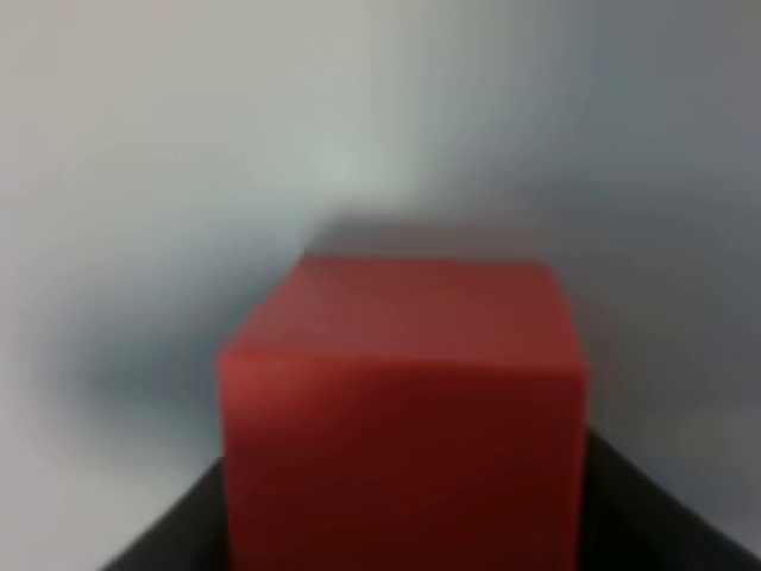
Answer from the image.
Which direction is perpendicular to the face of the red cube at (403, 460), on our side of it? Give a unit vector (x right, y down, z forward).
[-0.07, 0.20, -0.98]
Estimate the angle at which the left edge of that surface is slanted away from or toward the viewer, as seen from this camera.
2° away
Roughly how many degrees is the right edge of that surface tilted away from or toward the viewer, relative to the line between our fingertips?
6° toward
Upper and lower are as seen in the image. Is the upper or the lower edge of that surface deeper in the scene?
lower
